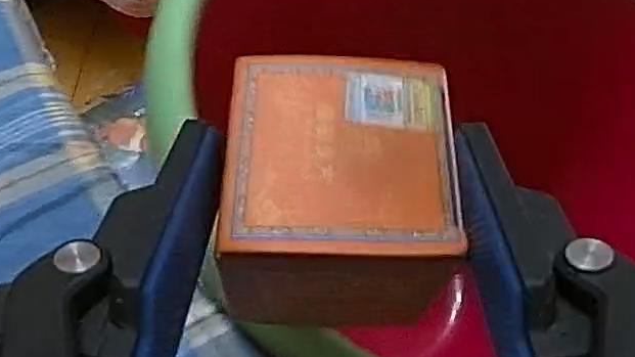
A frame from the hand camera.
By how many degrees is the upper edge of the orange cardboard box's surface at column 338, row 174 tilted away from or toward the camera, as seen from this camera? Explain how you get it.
Normal (right, down, forward): (-0.01, -0.45, -0.89)
Result: 27° away.
